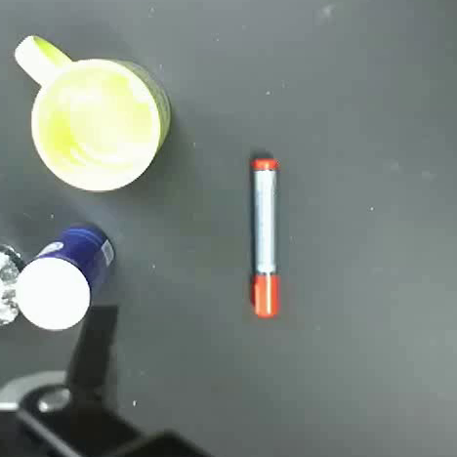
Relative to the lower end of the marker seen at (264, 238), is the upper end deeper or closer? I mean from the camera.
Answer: closer
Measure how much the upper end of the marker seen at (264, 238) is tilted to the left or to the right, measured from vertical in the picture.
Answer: to the left by 1 deg
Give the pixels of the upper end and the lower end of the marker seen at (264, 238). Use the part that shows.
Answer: (263, 158) and (266, 317)
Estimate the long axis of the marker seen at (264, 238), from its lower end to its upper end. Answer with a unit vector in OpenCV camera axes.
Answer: (-0.03, -0.97, -0.23)
